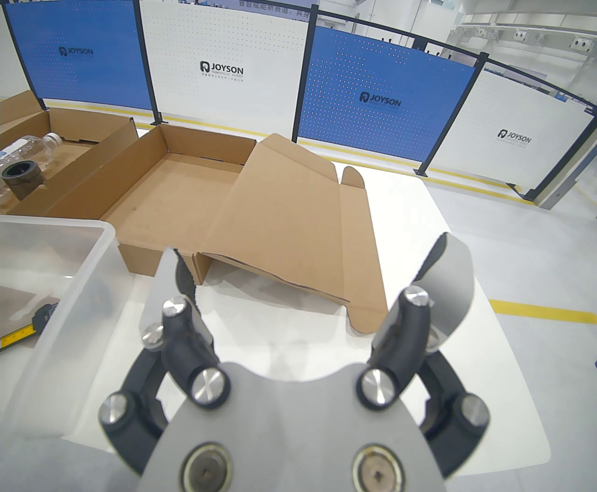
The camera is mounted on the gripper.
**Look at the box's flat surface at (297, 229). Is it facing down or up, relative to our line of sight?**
up

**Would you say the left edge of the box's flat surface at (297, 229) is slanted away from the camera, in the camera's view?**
nope

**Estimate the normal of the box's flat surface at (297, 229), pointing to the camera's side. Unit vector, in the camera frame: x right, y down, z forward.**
(0.43, -0.58, -0.69)

